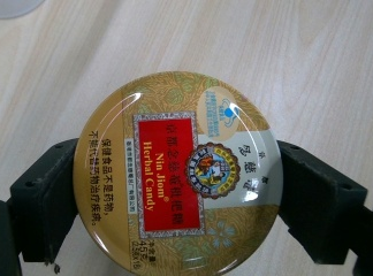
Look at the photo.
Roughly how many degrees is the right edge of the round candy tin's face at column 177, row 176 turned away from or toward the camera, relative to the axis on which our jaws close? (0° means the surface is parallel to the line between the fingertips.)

0°

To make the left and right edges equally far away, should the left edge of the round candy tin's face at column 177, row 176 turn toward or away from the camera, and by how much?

turn it 6° away from the camera

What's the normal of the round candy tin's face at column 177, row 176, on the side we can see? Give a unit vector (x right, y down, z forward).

[0.14, -0.08, -0.99]

